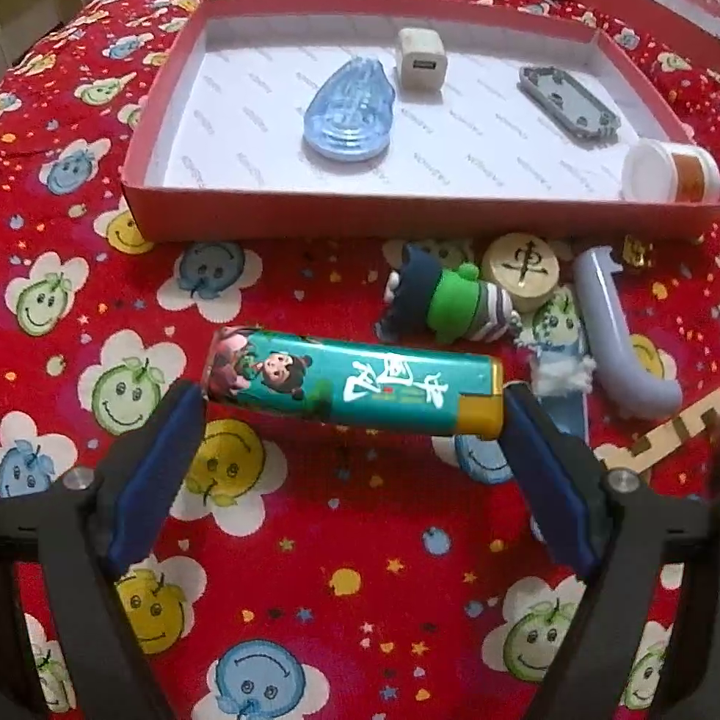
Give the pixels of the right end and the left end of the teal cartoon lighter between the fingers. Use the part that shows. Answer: (505, 402) and (206, 358)
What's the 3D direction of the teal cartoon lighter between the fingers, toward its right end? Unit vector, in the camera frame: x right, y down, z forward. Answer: x=0.99, y=0.14, z=-0.01
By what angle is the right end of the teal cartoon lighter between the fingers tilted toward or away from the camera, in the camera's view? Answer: toward the camera by 1°
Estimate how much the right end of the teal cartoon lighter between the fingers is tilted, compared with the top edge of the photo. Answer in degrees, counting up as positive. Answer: -8
